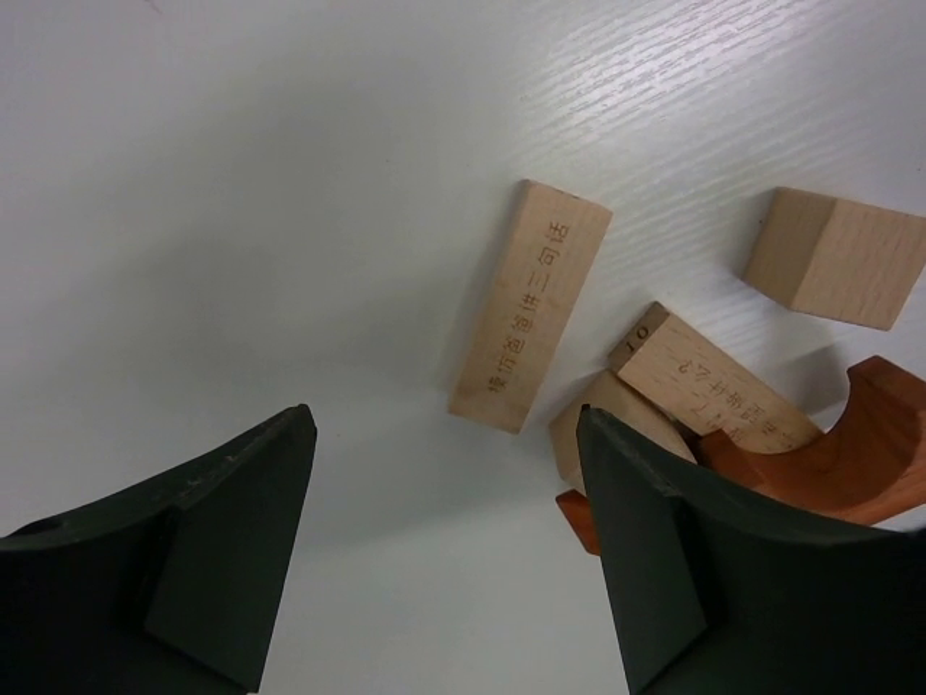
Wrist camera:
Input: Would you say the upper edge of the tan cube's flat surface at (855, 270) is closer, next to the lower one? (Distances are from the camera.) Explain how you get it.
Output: Normal (right, down, forward): x=-0.04, y=0.37, z=-0.93
Result: Yes.
